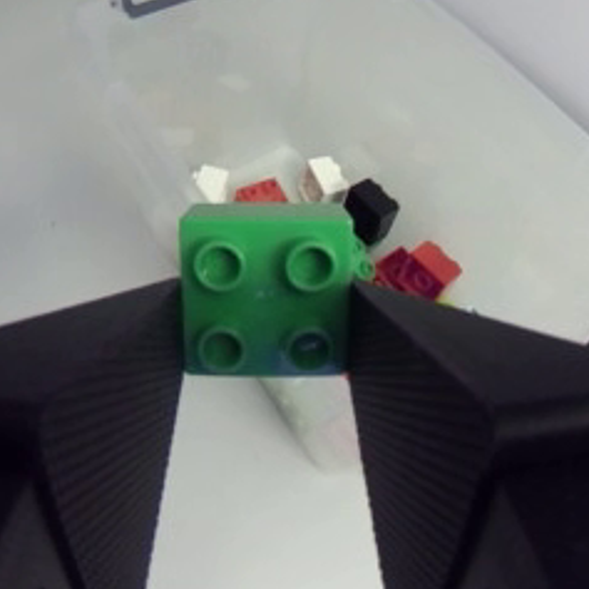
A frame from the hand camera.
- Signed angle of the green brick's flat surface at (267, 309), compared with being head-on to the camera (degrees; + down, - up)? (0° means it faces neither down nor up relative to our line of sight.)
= 20
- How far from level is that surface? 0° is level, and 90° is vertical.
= 43 degrees
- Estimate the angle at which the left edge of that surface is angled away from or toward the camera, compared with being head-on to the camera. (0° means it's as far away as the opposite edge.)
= toward by 1 degree
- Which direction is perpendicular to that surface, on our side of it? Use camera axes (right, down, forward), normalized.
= x=0.06, y=0.32, z=-0.95
